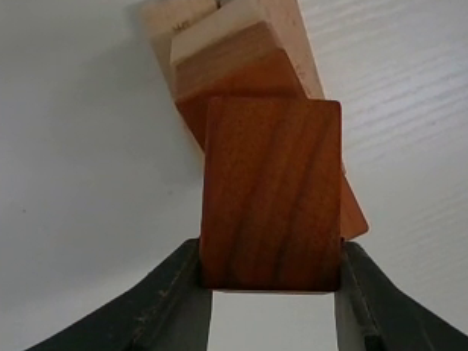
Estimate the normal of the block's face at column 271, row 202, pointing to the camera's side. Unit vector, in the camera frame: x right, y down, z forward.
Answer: x=-0.13, y=-0.17, z=-0.98
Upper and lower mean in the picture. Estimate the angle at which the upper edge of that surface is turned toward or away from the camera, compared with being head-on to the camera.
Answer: away from the camera by 7°
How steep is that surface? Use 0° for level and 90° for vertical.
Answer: 39°
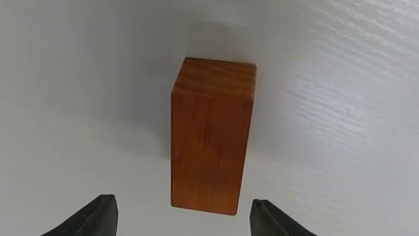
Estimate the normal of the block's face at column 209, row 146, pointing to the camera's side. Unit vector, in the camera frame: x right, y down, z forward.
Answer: x=-0.13, y=0.55, z=-0.82
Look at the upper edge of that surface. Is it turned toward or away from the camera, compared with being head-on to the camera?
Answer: toward the camera
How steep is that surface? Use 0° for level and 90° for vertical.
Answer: 0°
